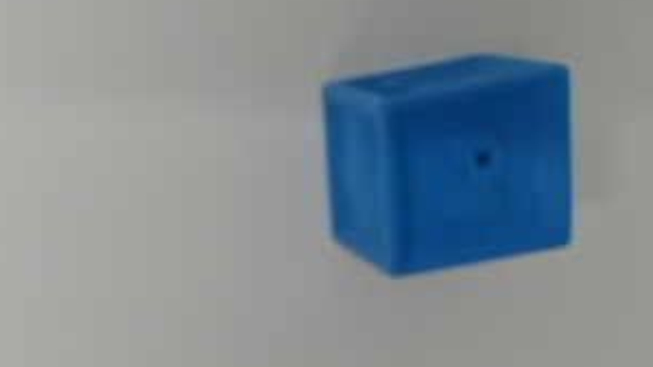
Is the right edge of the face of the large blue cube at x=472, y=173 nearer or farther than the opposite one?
farther
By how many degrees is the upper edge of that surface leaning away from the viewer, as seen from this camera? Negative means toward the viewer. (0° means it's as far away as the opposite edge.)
-9
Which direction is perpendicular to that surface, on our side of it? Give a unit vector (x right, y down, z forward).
[0.29, 0.14, -0.95]
